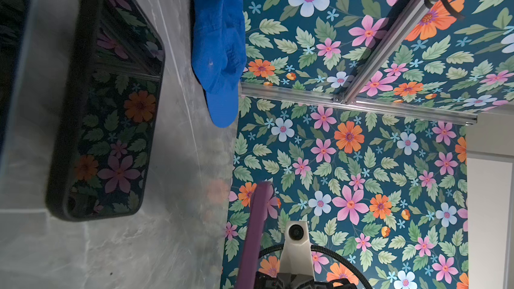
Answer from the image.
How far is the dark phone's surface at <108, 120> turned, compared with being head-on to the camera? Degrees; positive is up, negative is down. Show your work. Normal (right, down, forward): [0.99, 0.13, -0.07]
Result: -6
